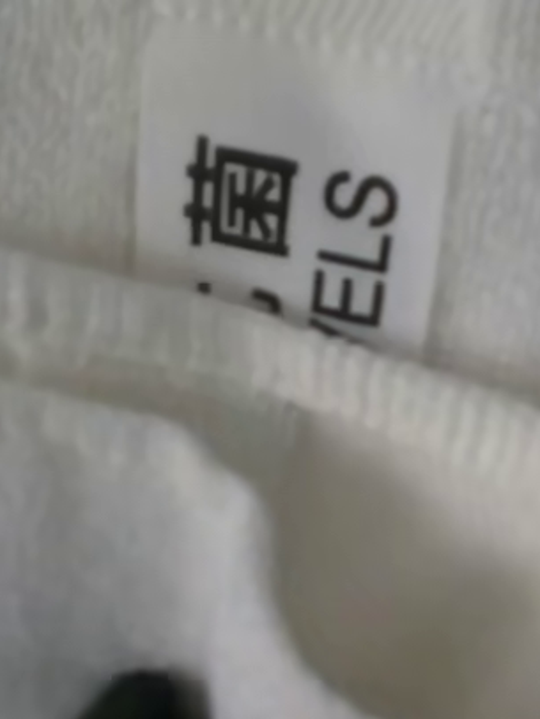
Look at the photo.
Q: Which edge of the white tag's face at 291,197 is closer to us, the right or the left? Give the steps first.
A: Normal (right, down, forward): (-0.20, 0.25, -0.95)
Result: right
